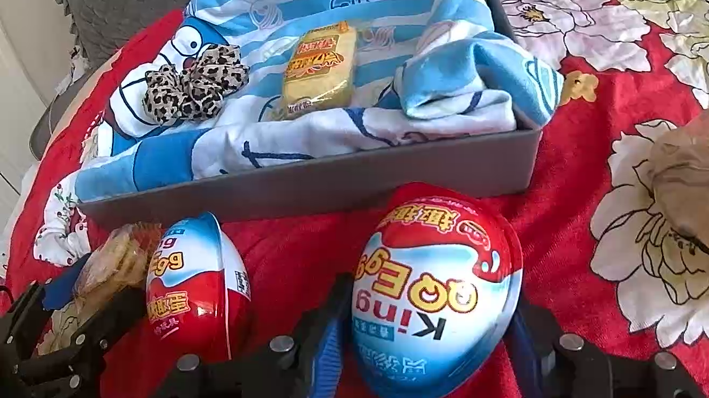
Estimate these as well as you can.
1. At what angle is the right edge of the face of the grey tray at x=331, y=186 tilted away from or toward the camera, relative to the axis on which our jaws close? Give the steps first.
Normal (right, down, forward): (-0.10, 0.84, -0.53)
Line between the fingertips: (0.98, 0.00, -0.22)
Result: Away from the camera by 1°.
